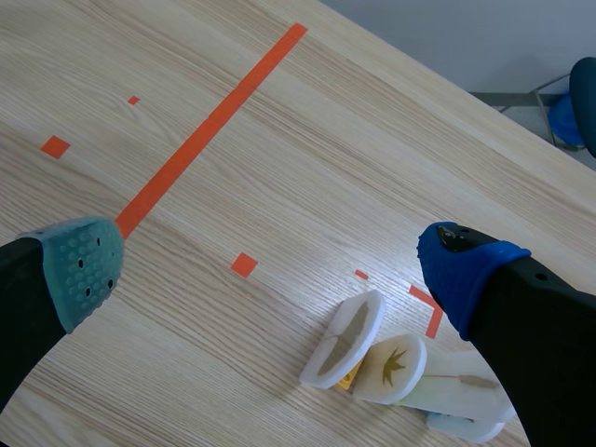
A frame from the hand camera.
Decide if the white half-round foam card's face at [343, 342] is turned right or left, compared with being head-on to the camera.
left

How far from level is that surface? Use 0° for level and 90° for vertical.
86 degrees

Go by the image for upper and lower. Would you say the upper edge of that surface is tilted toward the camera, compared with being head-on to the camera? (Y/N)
N

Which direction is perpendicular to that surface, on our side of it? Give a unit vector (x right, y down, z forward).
(-0.79, -0.61, -0.04)

